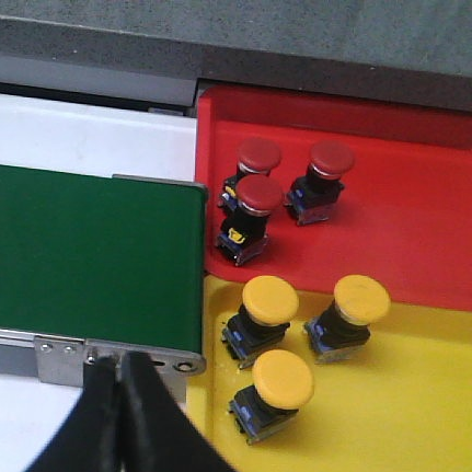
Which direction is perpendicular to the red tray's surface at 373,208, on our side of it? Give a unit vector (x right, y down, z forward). [0.22, -0.62, -0.75]
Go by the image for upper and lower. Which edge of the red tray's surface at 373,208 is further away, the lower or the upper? Upper
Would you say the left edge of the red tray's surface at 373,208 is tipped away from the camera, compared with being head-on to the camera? No
